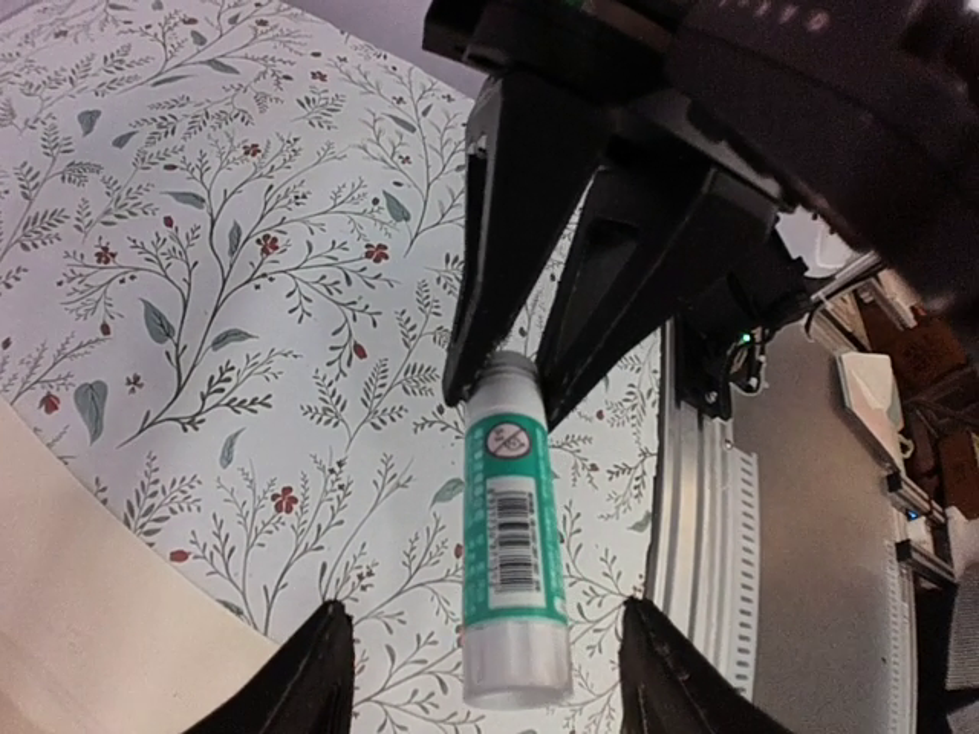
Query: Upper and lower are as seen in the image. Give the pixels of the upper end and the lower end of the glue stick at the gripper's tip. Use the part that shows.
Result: (501, 352) and (519, 708)
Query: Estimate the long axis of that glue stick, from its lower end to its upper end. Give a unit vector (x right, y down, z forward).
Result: x=-0.02, y=-0.67, z=0.75
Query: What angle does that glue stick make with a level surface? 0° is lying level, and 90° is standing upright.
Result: 17 degrees
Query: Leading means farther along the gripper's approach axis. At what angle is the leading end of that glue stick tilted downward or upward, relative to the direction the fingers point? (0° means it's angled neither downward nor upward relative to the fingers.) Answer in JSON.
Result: {"direction": "up", "degrees": 16}
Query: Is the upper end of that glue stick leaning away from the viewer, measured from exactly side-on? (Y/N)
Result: Y
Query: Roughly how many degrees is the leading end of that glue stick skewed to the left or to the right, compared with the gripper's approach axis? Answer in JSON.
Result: {"direction": "left", "degrees": 1}
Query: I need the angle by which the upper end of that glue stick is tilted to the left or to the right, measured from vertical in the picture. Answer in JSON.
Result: {"direction": "left", "degrees": 3}
